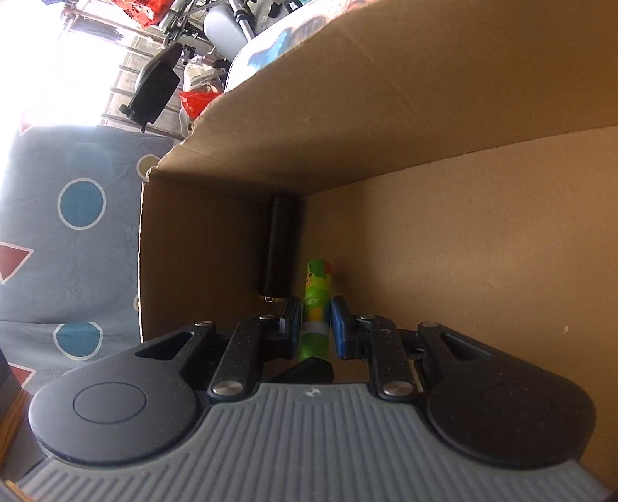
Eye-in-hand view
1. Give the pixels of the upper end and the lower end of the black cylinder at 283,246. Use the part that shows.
291,194 and 275,298
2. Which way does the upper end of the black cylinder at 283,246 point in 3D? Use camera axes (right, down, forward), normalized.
(0.15, -0.99, 0.02)
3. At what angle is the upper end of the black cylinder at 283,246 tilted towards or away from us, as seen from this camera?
Away by 1°.
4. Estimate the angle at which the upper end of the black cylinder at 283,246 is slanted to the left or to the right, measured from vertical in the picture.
Right by 9°.
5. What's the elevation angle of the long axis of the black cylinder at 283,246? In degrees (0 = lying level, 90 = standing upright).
4°.
